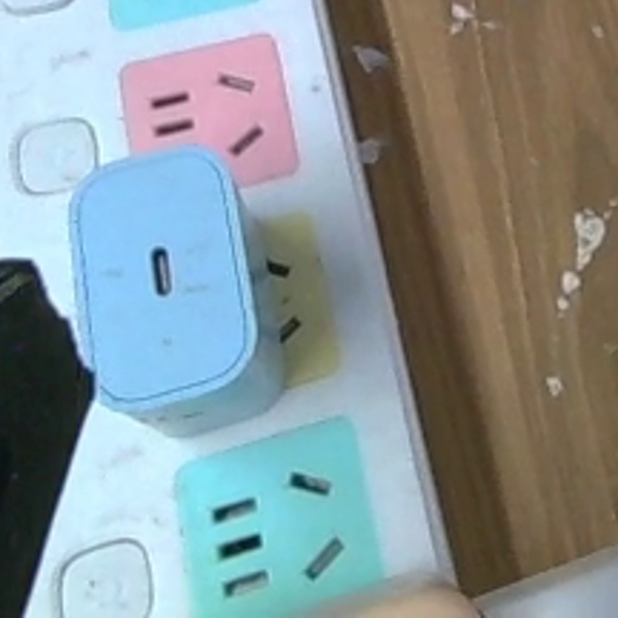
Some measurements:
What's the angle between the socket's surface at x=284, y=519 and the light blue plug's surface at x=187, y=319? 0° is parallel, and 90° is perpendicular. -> 1 degree
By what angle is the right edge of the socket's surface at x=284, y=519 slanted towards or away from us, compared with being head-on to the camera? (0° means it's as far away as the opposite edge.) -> 6 degrees towards
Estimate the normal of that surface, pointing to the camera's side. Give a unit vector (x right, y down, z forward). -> (-0.09, -0.17, -0.98)
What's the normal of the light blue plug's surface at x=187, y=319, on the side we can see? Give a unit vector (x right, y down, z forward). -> (-0.10, -0.18, -0.98)
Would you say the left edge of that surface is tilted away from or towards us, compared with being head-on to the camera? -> Away
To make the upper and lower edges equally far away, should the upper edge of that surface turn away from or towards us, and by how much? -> Turn it 11 degrees towards us
